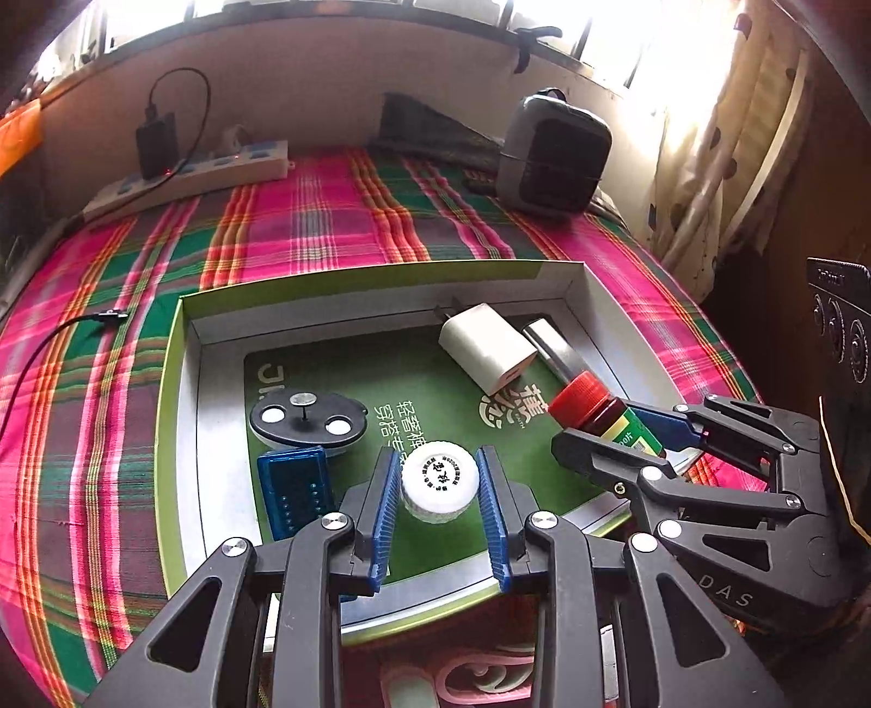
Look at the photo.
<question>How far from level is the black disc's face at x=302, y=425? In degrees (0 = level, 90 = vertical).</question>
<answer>22 deg</answer>
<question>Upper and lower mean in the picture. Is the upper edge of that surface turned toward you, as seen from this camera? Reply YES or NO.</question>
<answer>NO</answer>
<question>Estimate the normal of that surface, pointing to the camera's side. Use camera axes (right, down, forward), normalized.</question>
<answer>x=0.24, y=-0.86, z=-0.45</answer>
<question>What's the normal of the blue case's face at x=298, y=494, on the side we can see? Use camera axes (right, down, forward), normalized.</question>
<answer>x=0.50, y=-0.15, z=-0.85</answer>
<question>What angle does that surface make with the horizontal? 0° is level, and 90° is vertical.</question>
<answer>34 deg</answer>
